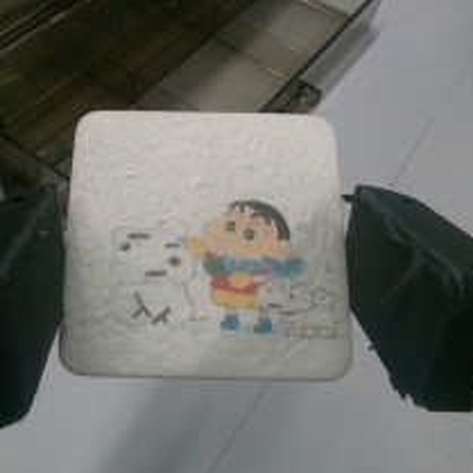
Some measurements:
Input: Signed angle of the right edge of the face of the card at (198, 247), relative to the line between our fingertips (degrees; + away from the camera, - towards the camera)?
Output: 0
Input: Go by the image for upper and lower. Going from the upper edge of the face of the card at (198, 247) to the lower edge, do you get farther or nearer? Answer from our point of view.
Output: nearer
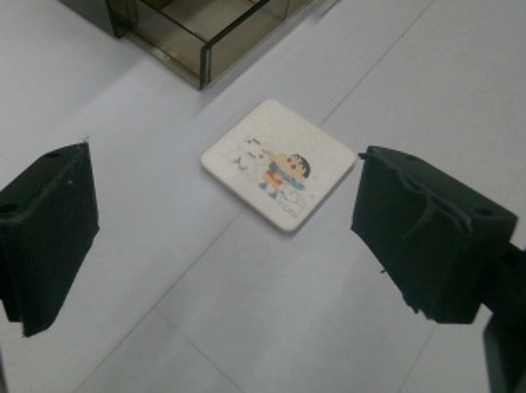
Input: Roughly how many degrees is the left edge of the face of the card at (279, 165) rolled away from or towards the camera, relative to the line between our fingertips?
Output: away from the camera by 2°
